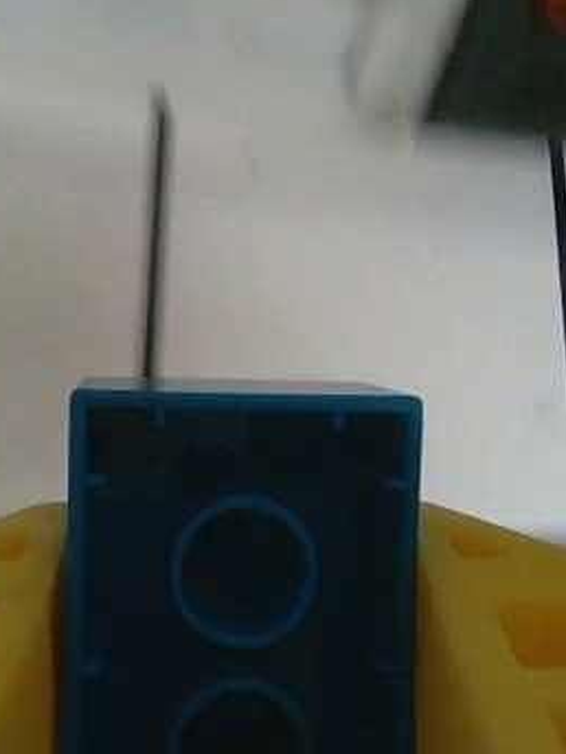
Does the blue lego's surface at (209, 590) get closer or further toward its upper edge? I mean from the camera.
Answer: closer
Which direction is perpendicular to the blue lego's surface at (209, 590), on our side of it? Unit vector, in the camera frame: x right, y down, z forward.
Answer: (0.17, 0.09, -0.98)
